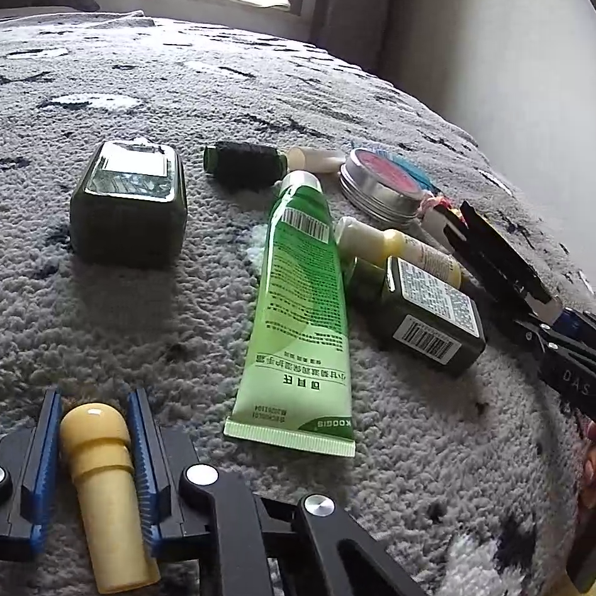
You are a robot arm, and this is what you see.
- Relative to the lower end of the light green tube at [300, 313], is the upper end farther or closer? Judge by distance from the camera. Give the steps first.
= Ends: upper [296, 171]; lower [286, 453]
Axis, lower to upper (right, down, forward): x=0.02, y=-0.70, z=0.71
Result: Farther
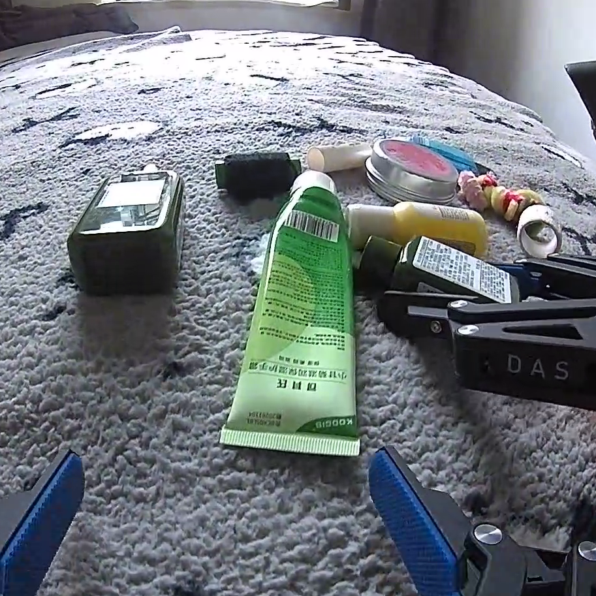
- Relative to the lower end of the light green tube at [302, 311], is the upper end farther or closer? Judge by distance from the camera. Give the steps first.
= Ends: upper [315, 171]; lower [283, 451]
Axis, lower to upper (right, down, forward): x=0.09, y=-0.70, z=0.70
Result: Farther
